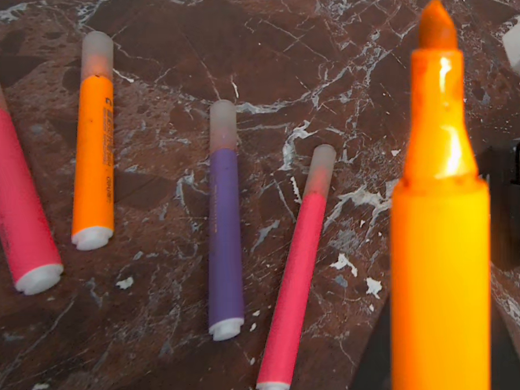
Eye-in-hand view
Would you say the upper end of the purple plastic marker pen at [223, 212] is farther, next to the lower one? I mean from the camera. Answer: yes
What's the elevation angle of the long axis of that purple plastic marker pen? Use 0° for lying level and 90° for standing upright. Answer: 0°
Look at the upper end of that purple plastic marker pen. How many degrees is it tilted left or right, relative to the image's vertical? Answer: 1° left
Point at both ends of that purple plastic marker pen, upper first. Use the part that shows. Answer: [222, 99] and [225, 339]
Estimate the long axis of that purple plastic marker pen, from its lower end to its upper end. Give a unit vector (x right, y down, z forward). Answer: (-0.10, -0.89, 0.44)
